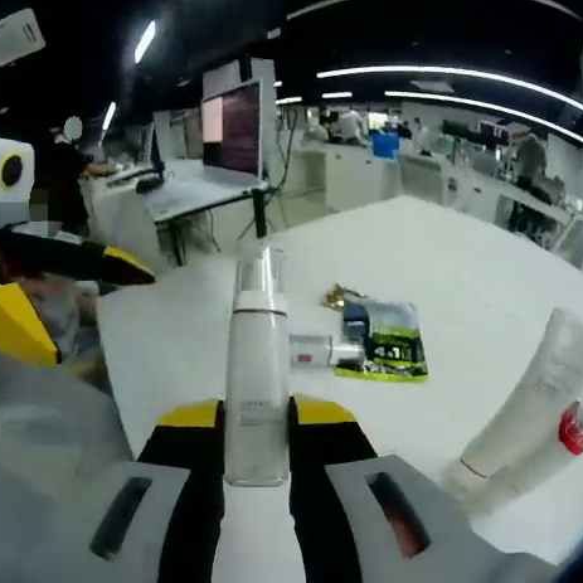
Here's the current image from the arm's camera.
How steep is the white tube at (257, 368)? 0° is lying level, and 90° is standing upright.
25°
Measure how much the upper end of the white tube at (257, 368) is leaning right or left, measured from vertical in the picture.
2° right
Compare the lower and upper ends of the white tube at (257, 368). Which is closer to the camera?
the lower end
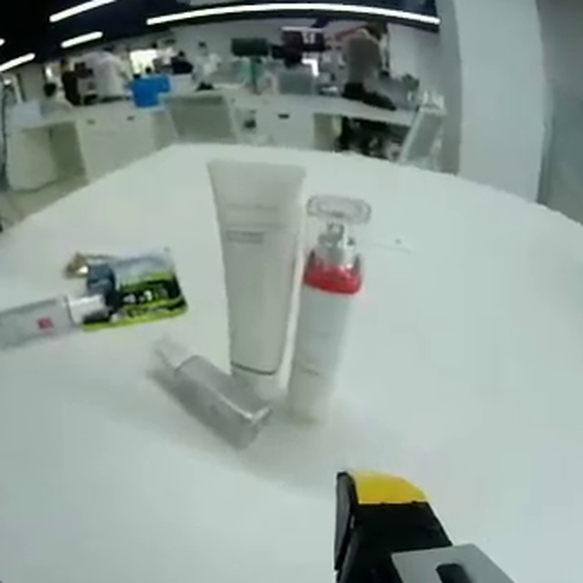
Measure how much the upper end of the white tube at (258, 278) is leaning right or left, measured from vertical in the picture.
1° right
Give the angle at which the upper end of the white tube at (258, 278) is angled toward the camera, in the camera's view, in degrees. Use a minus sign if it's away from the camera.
31
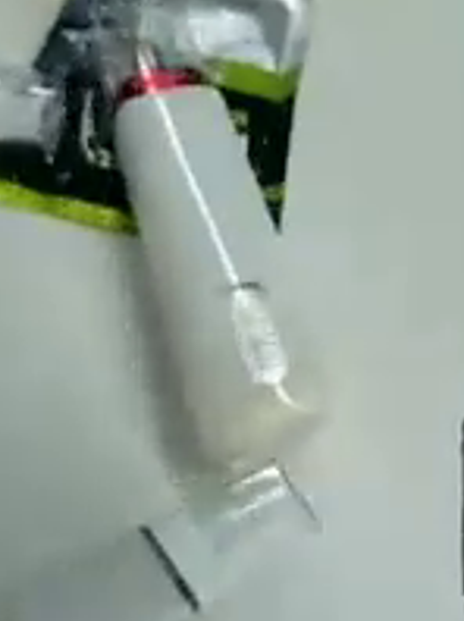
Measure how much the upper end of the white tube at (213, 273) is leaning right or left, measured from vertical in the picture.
13° left
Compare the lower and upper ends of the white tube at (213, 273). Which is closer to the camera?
the lower end
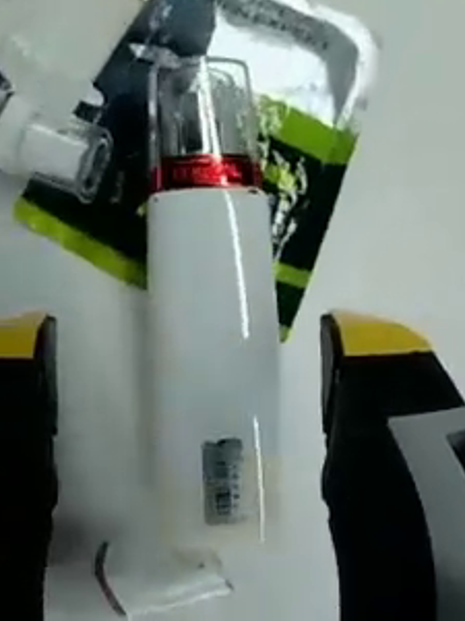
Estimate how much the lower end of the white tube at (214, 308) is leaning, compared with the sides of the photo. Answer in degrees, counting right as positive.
2
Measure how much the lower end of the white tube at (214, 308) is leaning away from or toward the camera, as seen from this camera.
1° toward the camera
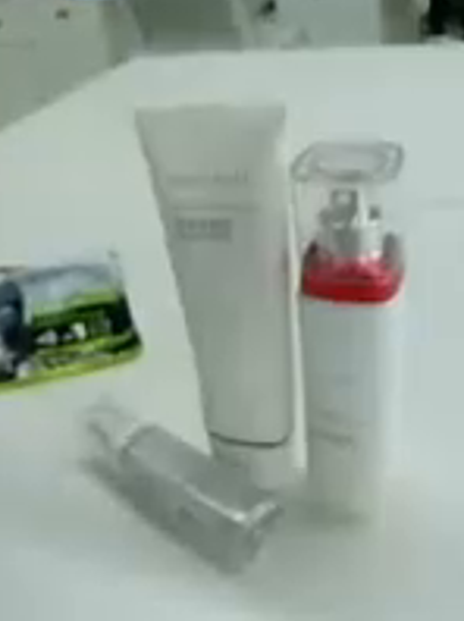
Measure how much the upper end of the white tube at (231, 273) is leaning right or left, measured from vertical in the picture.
10° left
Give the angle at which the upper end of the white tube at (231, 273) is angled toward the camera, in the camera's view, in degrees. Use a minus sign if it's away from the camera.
28
